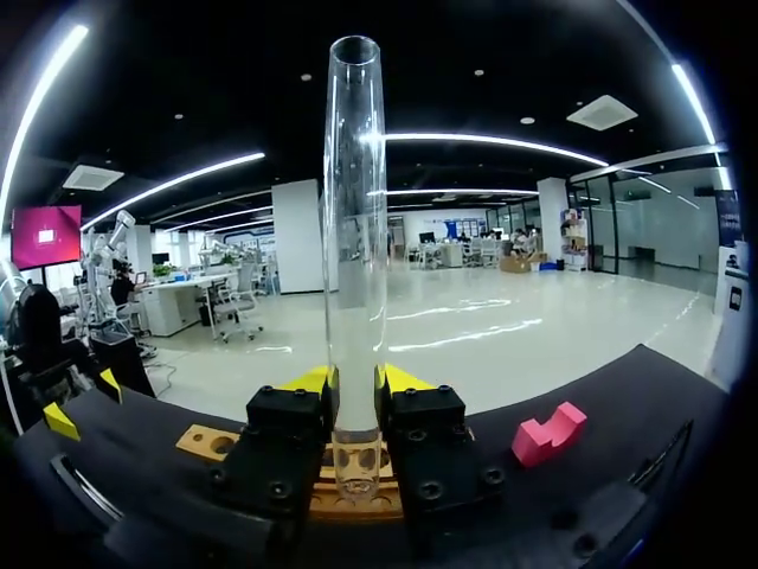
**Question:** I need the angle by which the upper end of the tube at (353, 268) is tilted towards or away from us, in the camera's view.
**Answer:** Towards by 6 degrees.

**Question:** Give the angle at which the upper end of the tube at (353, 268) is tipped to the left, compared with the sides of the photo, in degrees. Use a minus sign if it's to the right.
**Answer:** 1

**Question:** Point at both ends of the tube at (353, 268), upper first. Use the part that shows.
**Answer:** (354, 37) and (359, 500)

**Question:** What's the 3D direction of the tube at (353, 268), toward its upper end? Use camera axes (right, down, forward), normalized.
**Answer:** [0.00, -0.99, -0.10]

